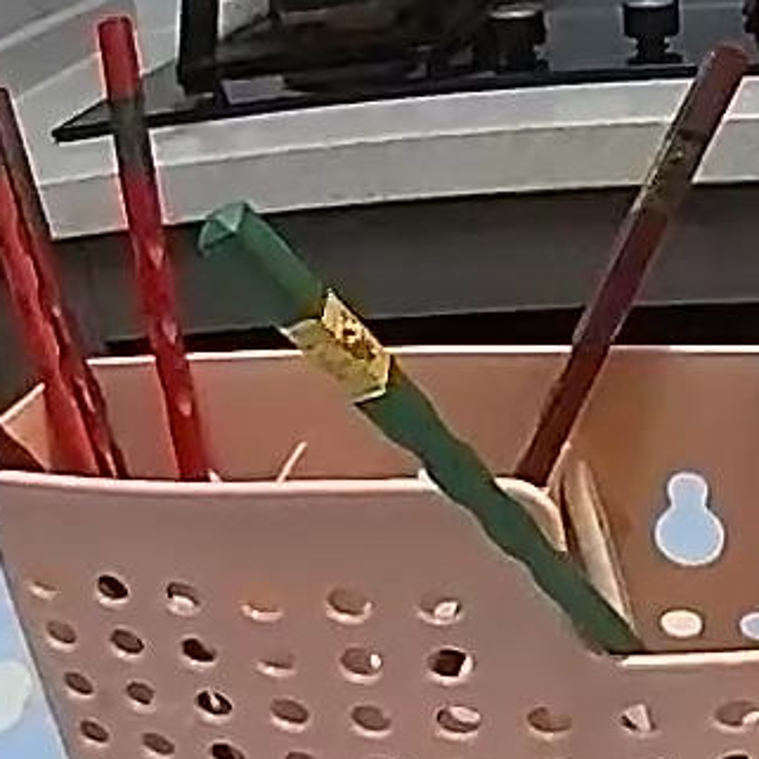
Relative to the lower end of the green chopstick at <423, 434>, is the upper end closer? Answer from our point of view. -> Yes.
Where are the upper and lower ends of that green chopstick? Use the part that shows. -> <214, 210> and <634, 658>
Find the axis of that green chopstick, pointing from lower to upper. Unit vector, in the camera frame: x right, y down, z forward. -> (-0.53, -0.56, -0.64)
